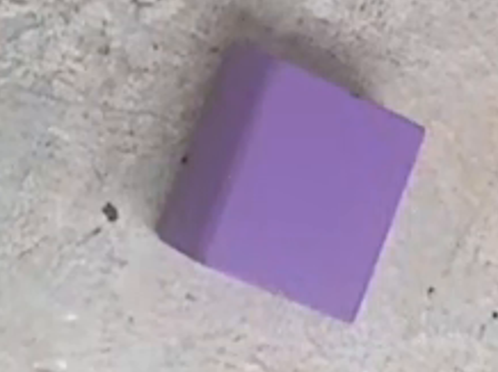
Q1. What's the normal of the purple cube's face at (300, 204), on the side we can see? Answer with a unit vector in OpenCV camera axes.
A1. (0.42, 0.18, -0.89)

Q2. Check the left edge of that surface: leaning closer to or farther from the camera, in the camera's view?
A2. closer to the camera

